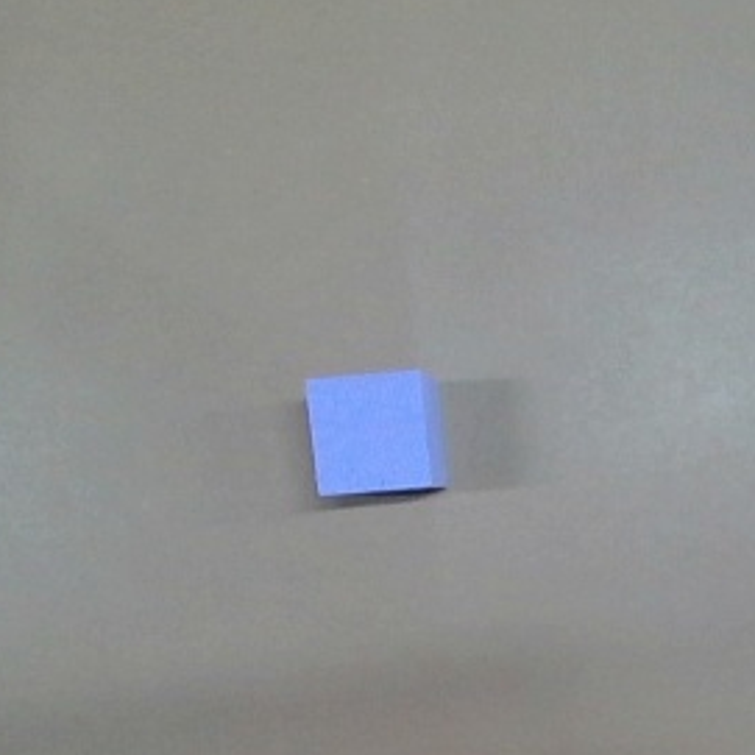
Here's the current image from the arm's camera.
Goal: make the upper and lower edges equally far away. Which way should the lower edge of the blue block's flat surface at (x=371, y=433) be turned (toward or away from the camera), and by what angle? Turn it away from the camera by 4°
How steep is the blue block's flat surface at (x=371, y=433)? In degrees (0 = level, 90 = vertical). 2°
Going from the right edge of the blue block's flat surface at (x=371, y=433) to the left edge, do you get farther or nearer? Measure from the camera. Farther
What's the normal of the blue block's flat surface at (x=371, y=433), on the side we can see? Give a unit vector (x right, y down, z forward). (-0.20, -0.12, -0.97)
